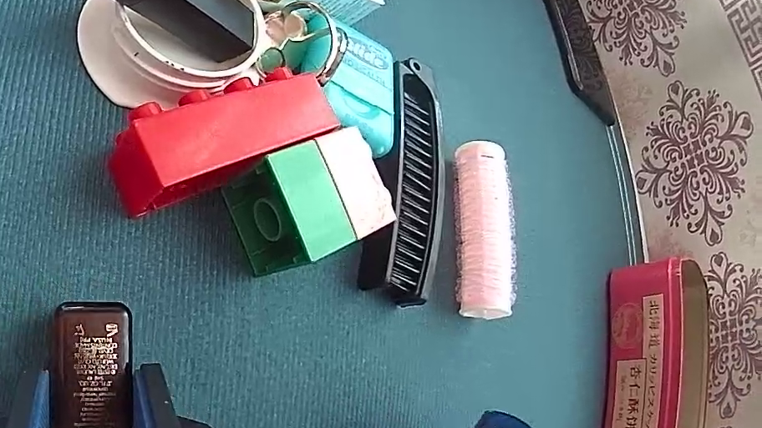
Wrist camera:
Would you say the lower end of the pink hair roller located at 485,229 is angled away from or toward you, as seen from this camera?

Toward

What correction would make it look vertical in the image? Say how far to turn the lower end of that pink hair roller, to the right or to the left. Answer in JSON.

{"turn": "left", "degrees": 2}

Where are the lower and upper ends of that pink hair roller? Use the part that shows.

484,318 and 478,140

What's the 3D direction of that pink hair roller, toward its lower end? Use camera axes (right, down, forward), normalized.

x=-0.02, y=0.94, z=-0.33

